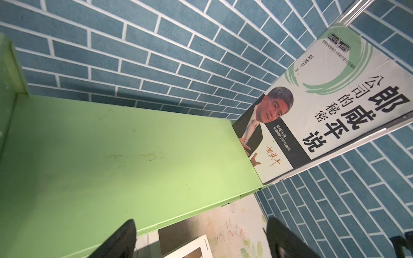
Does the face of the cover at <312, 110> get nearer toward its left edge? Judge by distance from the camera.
nope
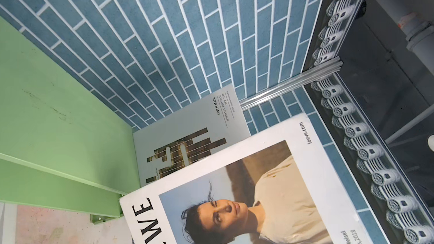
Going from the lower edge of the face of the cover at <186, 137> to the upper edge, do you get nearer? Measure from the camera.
nope
